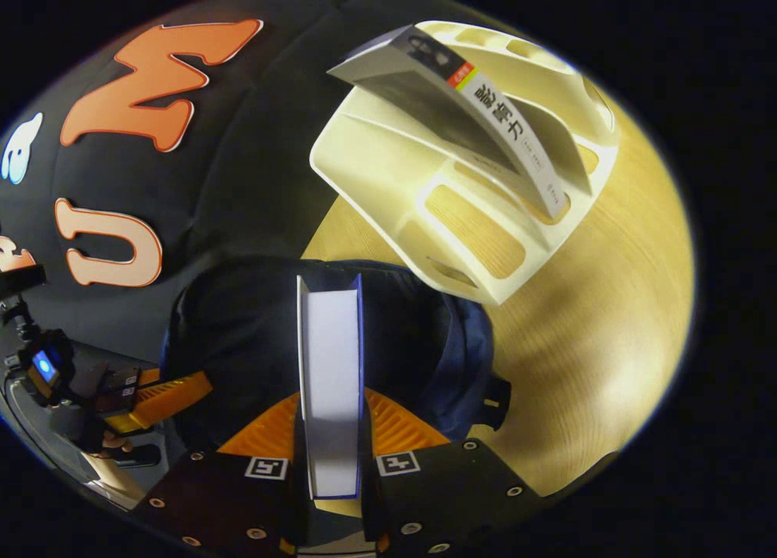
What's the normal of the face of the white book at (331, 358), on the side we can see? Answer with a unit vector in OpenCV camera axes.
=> x=0.21, y=-0.24, z=-0.95
